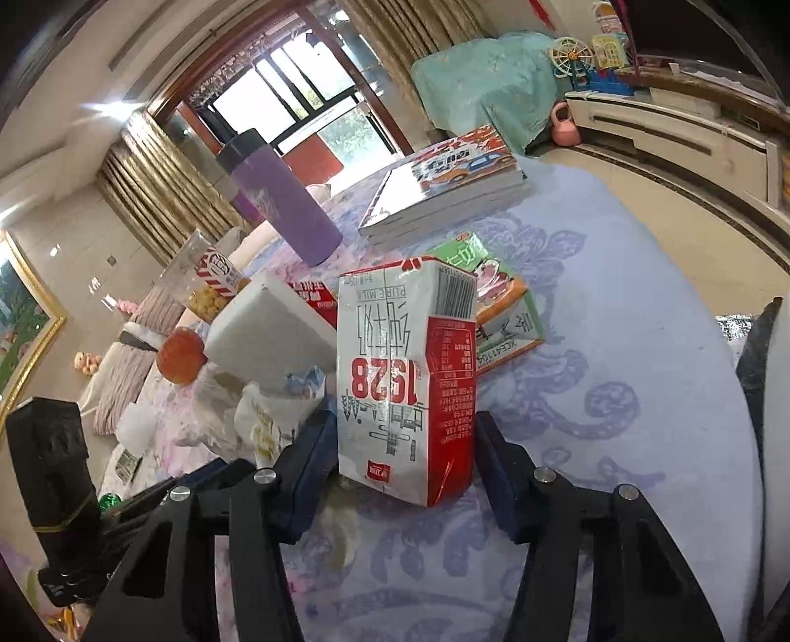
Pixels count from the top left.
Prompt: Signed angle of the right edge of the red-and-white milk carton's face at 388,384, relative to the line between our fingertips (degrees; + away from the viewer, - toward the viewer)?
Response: -35

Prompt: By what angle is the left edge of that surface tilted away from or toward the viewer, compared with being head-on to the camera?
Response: 37 degrees away from the viewer

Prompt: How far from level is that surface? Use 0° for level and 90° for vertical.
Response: 32 degrees

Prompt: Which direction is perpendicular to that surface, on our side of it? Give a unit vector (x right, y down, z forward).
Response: x=-0.59, y=-0.12, z=-0.80

